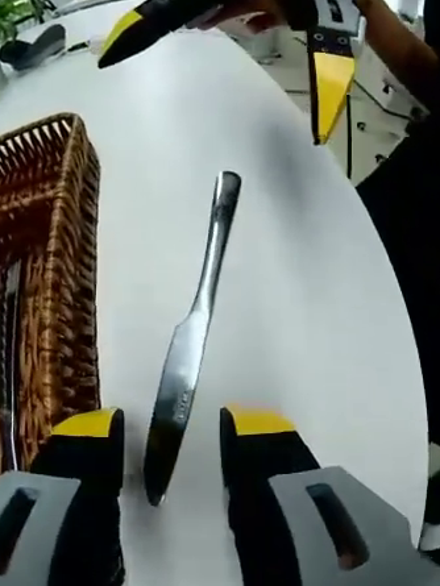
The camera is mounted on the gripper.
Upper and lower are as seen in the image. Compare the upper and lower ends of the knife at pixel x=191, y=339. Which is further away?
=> The upper end
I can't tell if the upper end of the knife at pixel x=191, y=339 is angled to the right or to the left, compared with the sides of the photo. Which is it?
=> To the right
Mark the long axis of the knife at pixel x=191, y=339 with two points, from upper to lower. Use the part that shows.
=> x=231, y=171 and x=142, y=501
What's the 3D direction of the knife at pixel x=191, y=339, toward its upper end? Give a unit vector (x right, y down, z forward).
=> [0.21, -0.90, 0.38]
